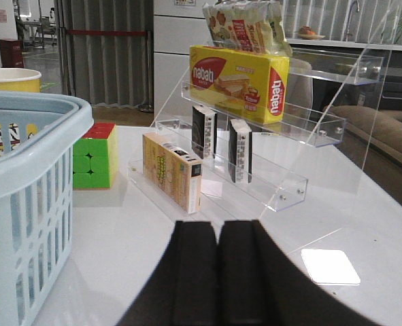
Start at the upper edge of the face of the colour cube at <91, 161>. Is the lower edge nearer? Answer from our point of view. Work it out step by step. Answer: Normal (right, down, forward): x=0.11, y=0.41, z=-0.91
Result: no
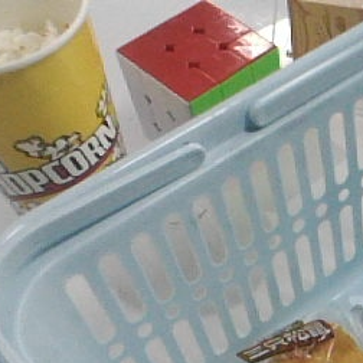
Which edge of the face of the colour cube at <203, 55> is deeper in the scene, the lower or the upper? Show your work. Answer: Normal (right, down, forward): x=-0.20, y=-0.65, z=-0.73
Result: the upper edge
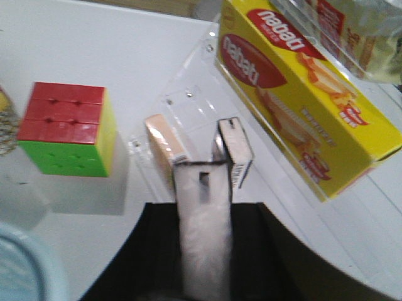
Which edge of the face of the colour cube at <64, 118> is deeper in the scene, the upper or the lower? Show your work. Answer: Normal (right, down, forward): x=0.11, y=-0.49, z=-0.86
Result: the upper edge
